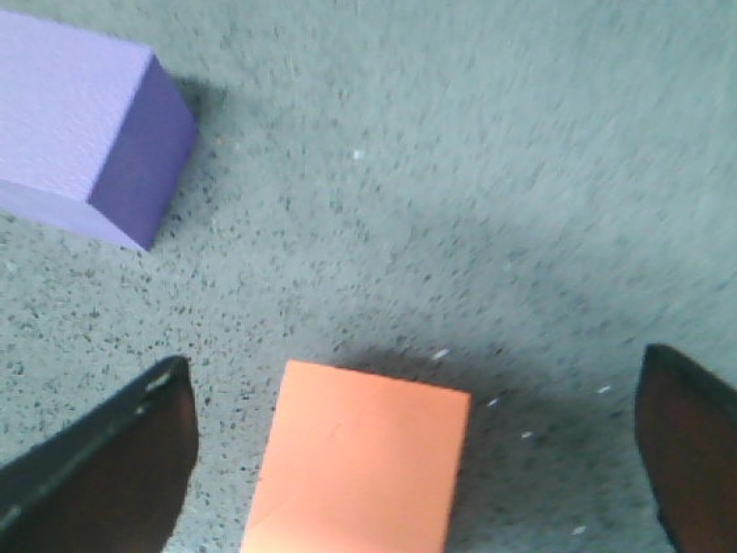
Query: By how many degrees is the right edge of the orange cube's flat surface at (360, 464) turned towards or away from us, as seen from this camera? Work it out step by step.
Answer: Normal (right, down, forward): x=-0.03, y=-0.23, z=-0.97
Result: 2 degrees towards us
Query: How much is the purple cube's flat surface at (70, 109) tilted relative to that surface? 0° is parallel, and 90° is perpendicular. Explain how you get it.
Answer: Normal (right, down, forward): x=-0.05, y=-0.22, z=-0.97
Other normal: x=-0.03, y=-0.23, z=-0.97
Result: 1 degree
